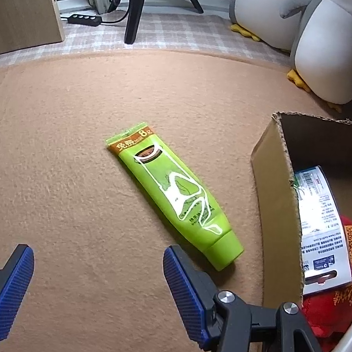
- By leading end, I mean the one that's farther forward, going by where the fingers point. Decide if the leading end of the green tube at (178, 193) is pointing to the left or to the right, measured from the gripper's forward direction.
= Left.
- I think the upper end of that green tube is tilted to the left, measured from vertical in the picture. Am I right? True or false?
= True.
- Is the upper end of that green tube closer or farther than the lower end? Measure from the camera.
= Farther.
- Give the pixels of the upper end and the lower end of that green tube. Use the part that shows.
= (122, 126) and (230, 262)
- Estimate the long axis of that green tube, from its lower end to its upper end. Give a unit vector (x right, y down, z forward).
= (-0.60, -0.69, 0.41)
